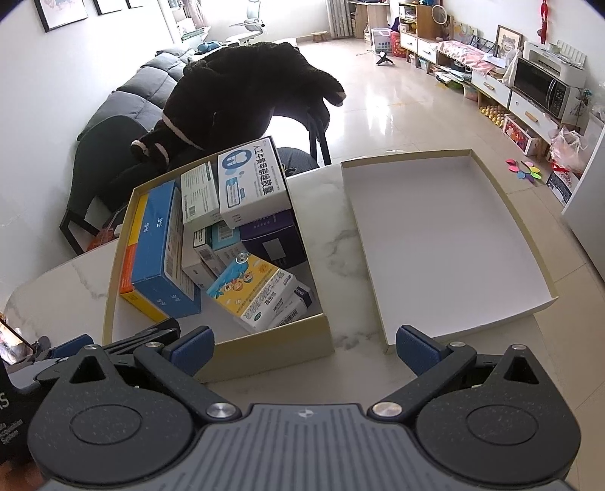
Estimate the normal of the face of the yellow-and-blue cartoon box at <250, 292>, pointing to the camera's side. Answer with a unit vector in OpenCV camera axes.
[-0.20, -0.61, -0.77]

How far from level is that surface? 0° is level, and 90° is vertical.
4 degrees.

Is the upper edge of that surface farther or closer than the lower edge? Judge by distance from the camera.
Farther.

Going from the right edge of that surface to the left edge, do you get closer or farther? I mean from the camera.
Farther.

